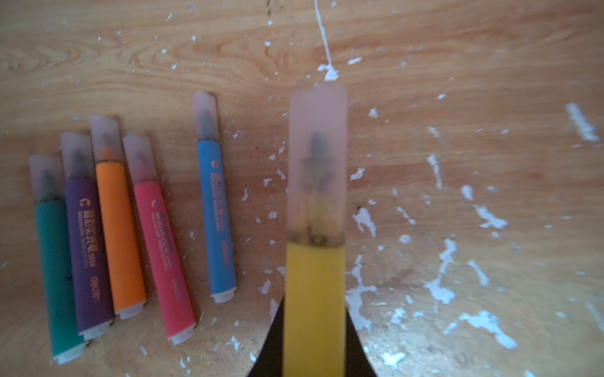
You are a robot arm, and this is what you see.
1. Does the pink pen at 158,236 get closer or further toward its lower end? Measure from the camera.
Closer.
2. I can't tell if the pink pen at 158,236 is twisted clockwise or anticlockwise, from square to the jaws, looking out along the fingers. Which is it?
Anticlockwise.
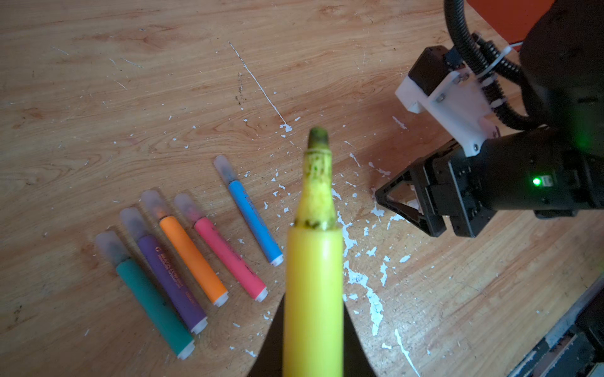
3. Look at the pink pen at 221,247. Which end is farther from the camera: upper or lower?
Upper.
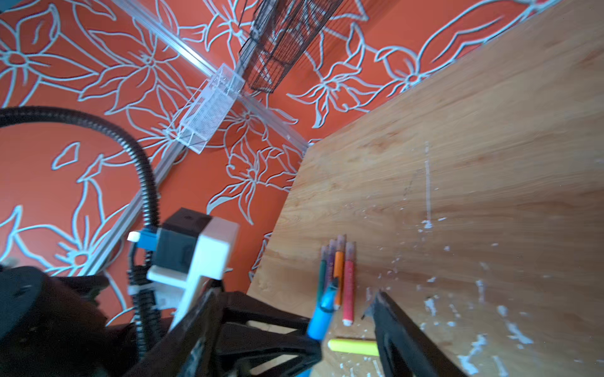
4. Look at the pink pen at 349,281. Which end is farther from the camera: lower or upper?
Upper.
